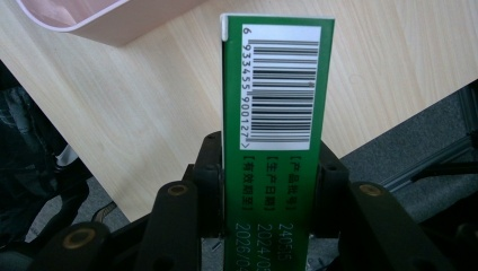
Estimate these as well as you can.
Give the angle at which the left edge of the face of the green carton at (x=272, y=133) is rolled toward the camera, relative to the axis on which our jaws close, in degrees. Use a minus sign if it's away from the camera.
2
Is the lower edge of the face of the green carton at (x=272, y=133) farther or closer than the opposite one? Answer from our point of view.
Farther.
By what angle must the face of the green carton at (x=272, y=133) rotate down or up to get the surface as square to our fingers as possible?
Turn it down by 1°.
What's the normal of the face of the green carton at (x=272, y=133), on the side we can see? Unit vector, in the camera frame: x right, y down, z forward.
(0.05, 0.29, -0.96)
